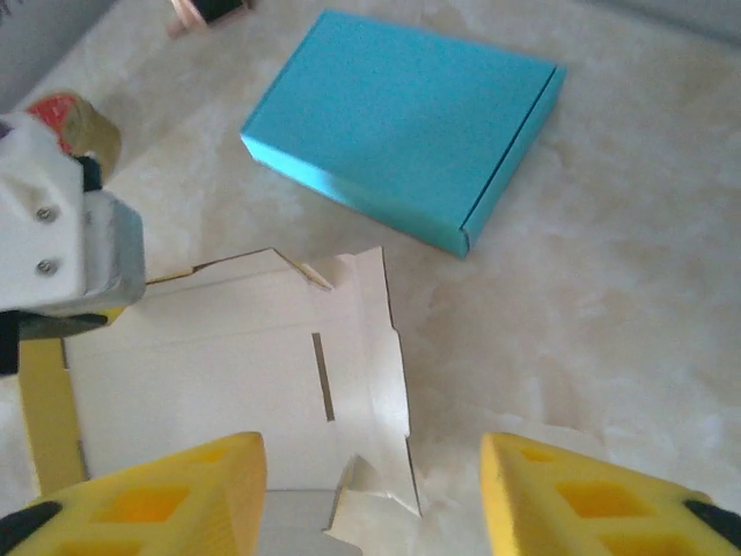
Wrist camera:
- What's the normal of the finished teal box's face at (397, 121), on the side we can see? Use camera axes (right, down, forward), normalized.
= (-0.28, -0.32, -0.90)
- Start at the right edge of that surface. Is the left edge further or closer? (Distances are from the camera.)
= further
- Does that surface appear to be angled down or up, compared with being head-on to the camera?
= up
